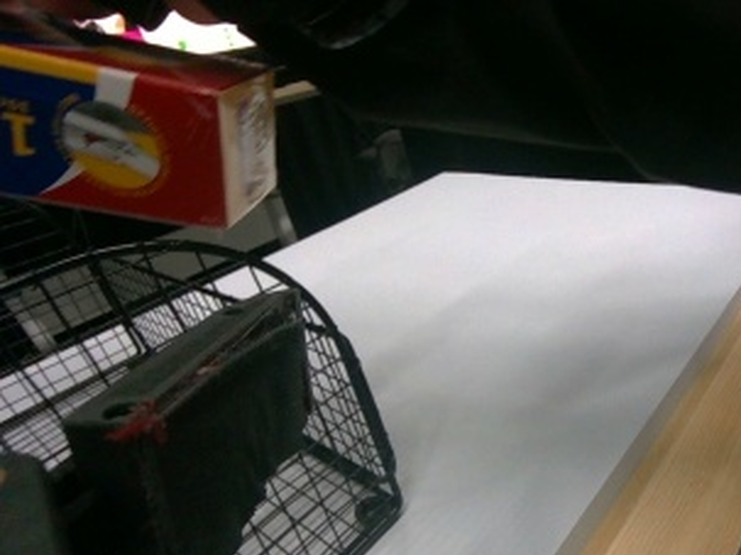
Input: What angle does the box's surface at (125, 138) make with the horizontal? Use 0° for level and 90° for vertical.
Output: 90°
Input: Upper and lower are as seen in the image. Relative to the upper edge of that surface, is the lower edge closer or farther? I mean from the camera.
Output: farther
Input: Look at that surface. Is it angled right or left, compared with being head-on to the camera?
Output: left
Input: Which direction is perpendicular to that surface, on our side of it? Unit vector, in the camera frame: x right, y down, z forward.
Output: [-0.26, 0.45, -0.85]
